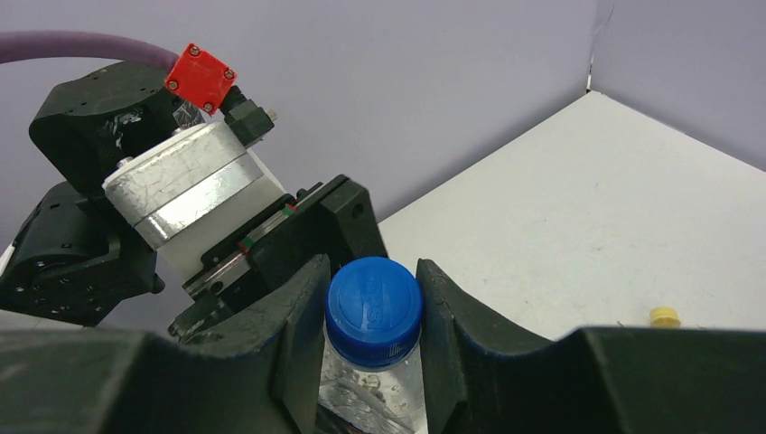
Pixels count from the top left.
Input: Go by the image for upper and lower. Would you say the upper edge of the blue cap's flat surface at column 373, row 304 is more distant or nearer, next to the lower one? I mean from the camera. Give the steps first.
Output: Normal (right, down, forward): x=0.00, y=-0.62, z=-0.78
Result: more distant
